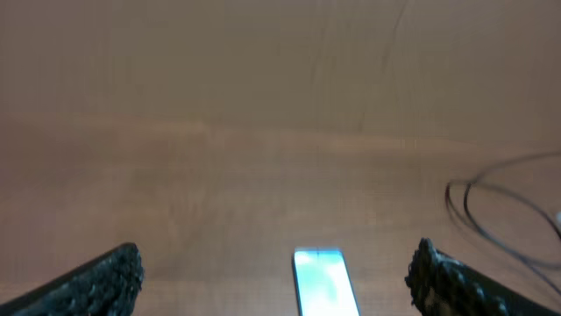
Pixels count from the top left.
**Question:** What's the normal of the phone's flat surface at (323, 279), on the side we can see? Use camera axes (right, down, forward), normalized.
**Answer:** x=0.11, y=-0.76, z=-0.64

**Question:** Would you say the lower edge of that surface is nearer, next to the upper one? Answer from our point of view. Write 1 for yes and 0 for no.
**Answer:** 1

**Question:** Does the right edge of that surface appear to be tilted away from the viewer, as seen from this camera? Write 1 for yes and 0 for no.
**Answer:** 1

